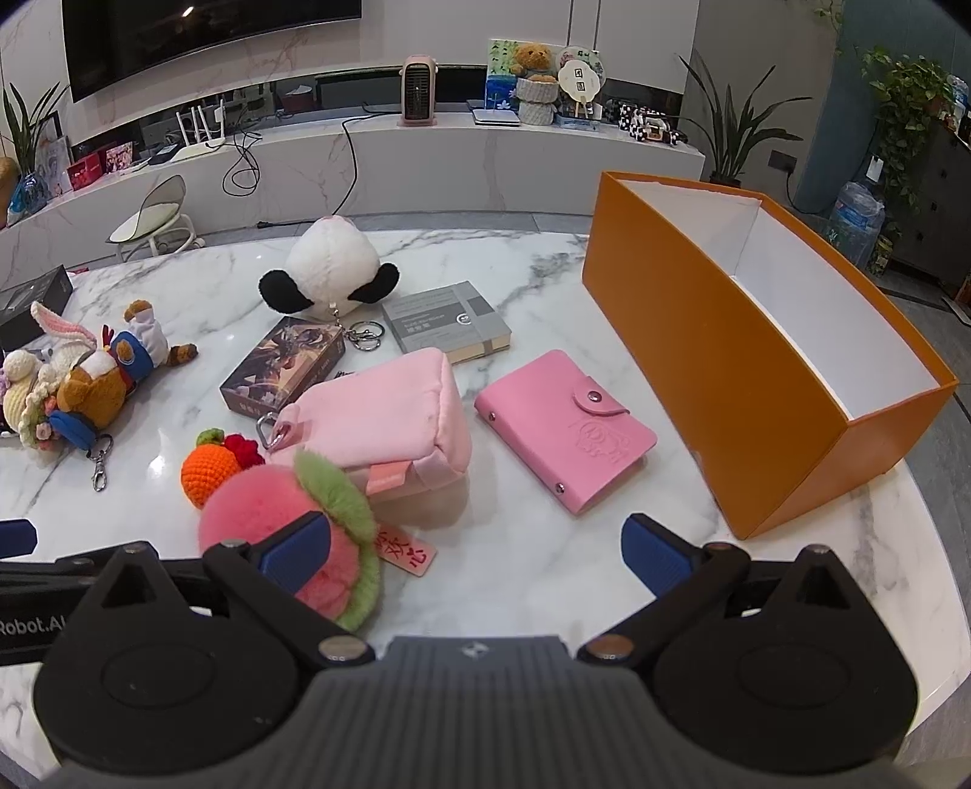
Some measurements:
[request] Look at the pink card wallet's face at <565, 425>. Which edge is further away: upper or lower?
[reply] Upper.
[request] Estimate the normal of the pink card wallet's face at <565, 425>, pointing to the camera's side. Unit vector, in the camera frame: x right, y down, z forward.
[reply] [-0.03, -0.63, -0.77]
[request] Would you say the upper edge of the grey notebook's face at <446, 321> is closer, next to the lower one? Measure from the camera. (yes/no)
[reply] No.
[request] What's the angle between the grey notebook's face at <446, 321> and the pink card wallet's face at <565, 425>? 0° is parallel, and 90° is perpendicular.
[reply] 5 degrees.
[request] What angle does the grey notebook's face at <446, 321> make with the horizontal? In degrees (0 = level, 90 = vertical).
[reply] 2 degrees.
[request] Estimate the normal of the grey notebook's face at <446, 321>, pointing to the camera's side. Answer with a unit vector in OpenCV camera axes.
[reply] [0.04, -0.67, -0.74]
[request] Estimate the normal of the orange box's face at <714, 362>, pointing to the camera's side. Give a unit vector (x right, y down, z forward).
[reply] [-0.97, 0.12, -0.20]
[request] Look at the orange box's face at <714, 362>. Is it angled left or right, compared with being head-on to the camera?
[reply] Left.
